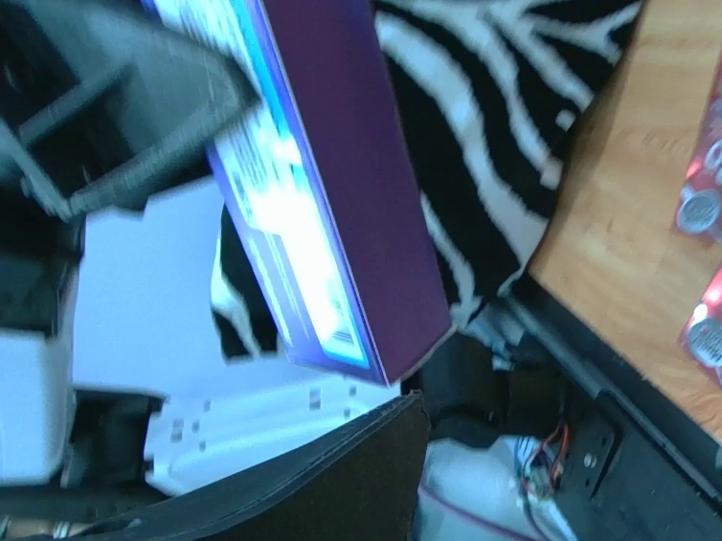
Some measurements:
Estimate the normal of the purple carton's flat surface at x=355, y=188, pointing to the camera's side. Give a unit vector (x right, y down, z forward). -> x=0.58, y=0.09, z=-0.81
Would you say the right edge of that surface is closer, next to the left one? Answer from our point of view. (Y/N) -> N
